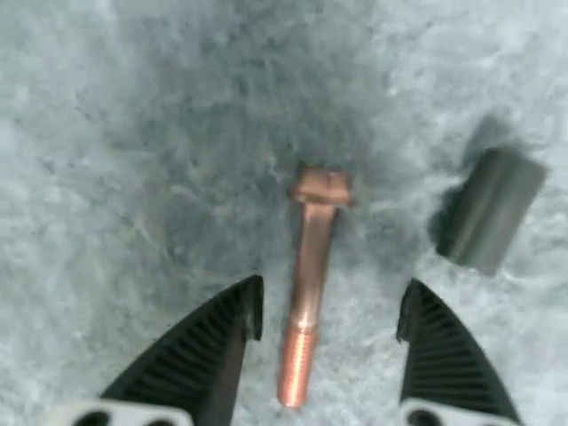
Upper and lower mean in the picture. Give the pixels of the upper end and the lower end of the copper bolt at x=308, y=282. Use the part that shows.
x=322, y=170 and x=293, y=407
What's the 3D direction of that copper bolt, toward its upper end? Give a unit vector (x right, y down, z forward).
(0.11, -0.98, -0.16)
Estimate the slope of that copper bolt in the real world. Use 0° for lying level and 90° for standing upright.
3 deg
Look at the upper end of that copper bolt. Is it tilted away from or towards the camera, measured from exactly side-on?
towards the camera
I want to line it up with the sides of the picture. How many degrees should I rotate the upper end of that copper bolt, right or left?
turn it 7 deg left
